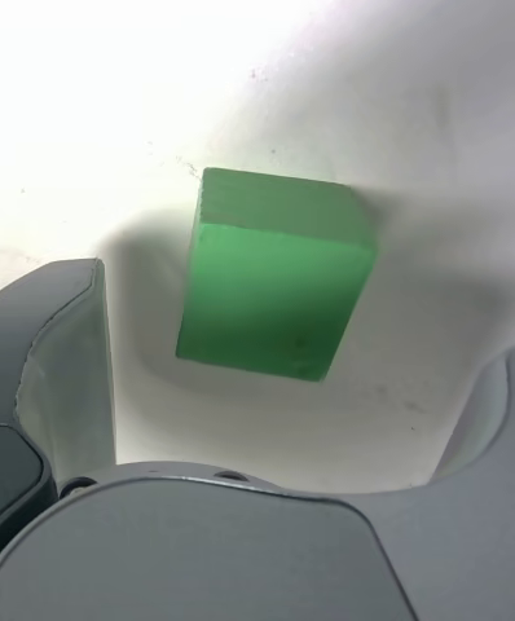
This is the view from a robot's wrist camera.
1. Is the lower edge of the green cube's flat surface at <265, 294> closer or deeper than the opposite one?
deeper
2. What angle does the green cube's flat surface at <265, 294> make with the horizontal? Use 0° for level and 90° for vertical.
2 deg
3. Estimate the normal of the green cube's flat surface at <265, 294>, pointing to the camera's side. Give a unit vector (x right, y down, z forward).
(0.07, 0.52, -0.85)
